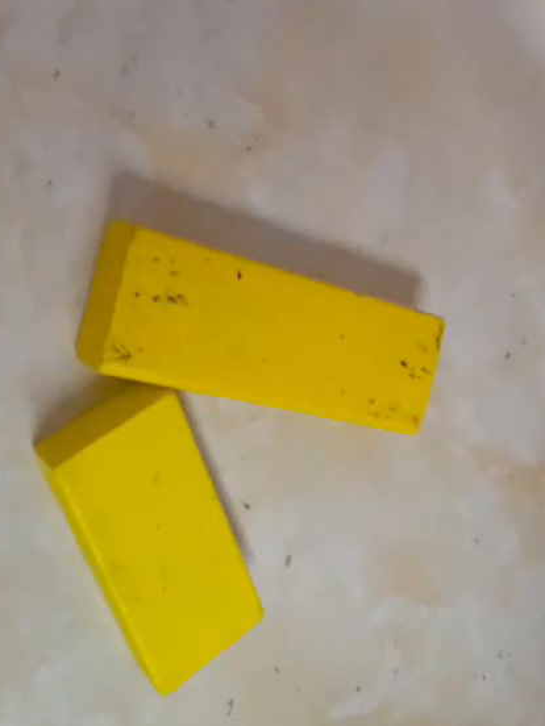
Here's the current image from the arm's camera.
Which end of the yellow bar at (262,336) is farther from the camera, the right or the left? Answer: the right end
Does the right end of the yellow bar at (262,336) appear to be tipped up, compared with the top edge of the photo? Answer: no
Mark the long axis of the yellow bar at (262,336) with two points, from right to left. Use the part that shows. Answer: (431,388) and (92,283)
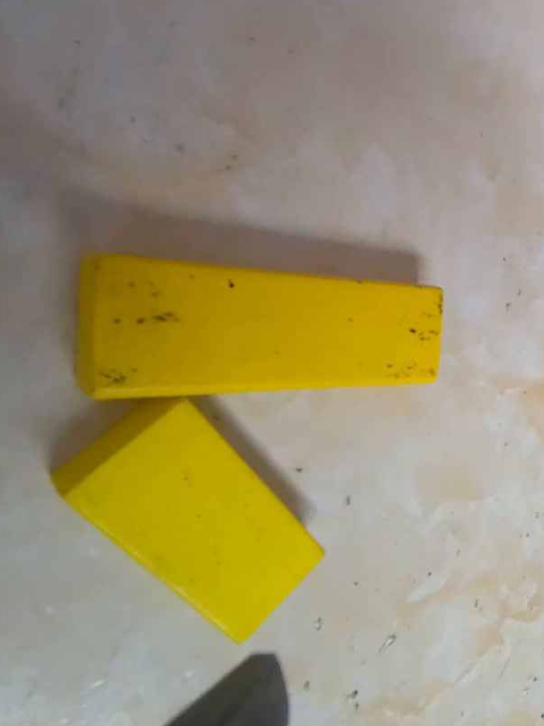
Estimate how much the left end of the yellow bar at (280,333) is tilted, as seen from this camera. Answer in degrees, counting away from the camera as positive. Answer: -24
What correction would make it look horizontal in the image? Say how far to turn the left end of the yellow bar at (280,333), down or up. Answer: turn it down by 1 degree
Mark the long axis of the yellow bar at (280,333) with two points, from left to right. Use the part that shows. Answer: (77,327) and (441,337)
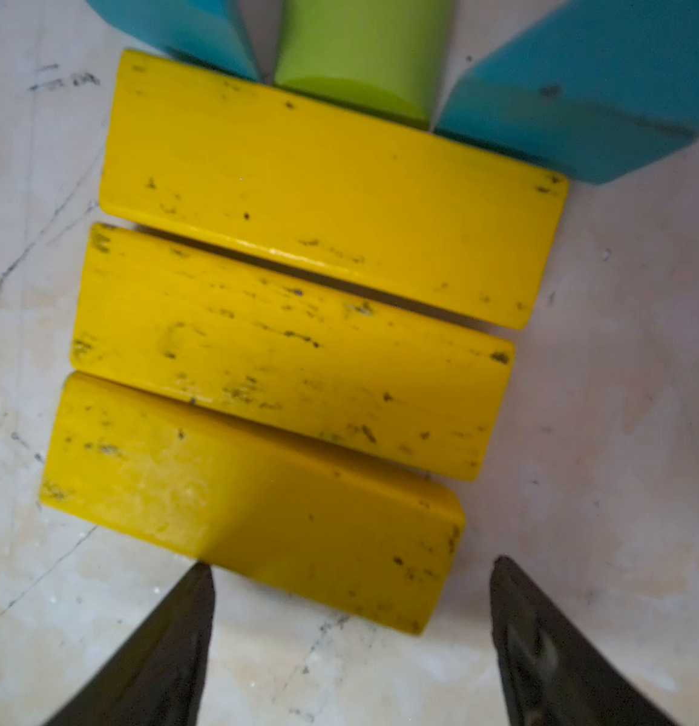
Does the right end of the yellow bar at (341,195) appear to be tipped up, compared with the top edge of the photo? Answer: no
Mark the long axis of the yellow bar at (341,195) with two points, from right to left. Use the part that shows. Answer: (549,267) and (106,114)
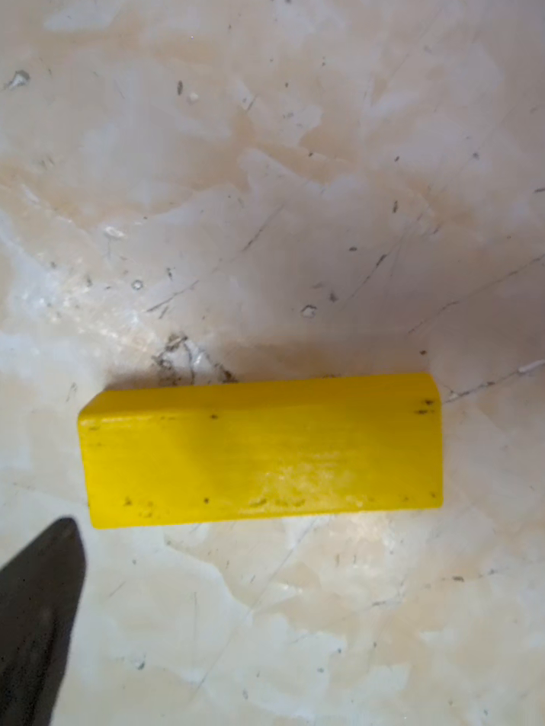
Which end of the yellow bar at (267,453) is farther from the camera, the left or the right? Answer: the left end
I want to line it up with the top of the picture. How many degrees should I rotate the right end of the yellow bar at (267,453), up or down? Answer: turn it down by 4 degrees
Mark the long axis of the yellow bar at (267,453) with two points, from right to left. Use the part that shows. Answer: (445,441) and (74,467)
